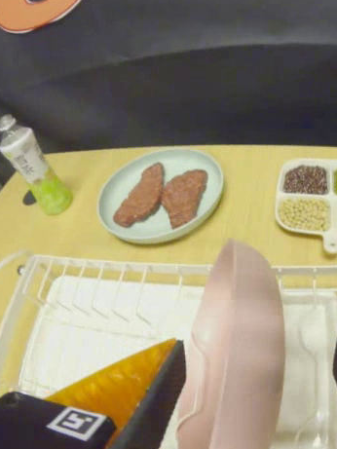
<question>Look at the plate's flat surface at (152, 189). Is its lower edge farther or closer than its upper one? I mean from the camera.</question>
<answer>closer</answer>
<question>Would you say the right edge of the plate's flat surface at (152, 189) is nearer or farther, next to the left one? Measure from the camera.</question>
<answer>nearer</answer>
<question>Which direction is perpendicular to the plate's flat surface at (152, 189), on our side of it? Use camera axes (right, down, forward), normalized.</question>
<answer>[-0.31, -0.63, -0.71]</answer>
